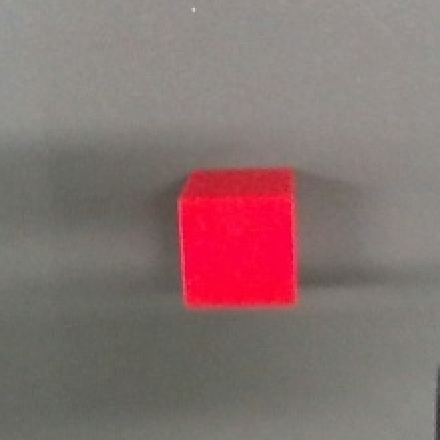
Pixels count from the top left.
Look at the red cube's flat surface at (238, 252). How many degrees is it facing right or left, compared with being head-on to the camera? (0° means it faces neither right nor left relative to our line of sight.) 2° left.
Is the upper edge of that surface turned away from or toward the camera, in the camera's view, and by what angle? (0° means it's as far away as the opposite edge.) 21° toward.
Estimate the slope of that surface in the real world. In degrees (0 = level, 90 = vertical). 1°.
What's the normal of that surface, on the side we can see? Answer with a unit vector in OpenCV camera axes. x=-0.05, y=0.31, z=-0.95
